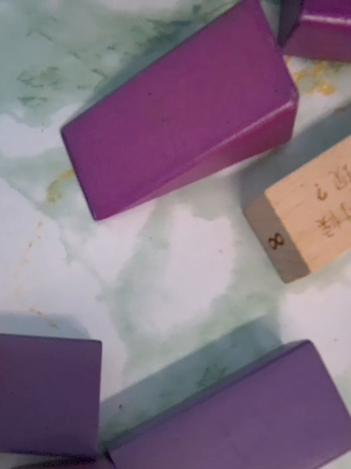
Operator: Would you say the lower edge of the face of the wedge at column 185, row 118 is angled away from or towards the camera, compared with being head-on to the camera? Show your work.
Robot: Normal (right, down, forward): (-0.05, -0.13, -0.99)
Result: Towards the camera.
